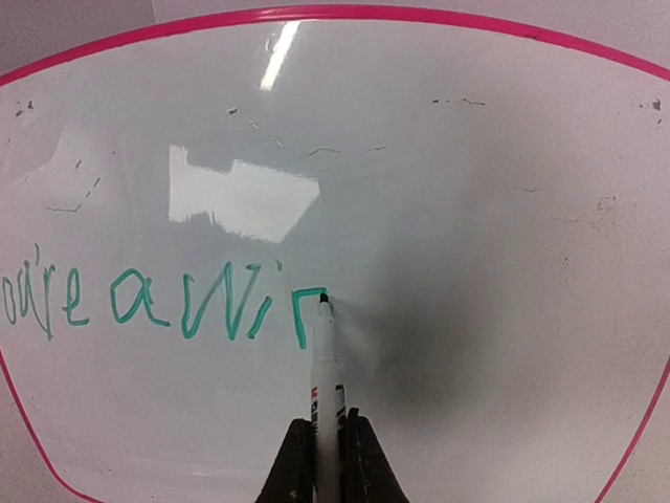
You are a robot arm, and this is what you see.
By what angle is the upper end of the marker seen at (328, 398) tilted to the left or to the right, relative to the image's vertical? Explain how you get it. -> Ends: upper (324, 293); lower (331, 502)
Result: left by 2 degrees
